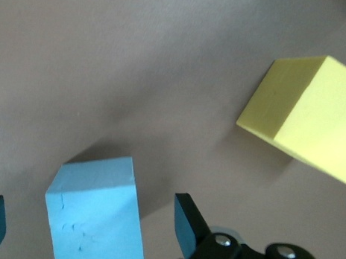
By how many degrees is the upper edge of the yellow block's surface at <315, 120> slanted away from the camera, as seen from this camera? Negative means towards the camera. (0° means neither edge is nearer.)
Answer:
-10
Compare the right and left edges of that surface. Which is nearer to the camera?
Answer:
the left edge
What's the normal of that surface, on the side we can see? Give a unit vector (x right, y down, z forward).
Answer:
[0.15, 0.19, -0.97]
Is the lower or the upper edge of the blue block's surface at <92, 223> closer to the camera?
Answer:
the upper edge
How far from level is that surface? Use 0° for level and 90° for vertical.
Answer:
1 degree
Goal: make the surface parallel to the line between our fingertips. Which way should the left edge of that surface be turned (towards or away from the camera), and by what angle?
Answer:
turn it towards the camera by 2 degrees
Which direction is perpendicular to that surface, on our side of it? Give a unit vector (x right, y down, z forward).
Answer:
[0.18, 0.18, -0.97]
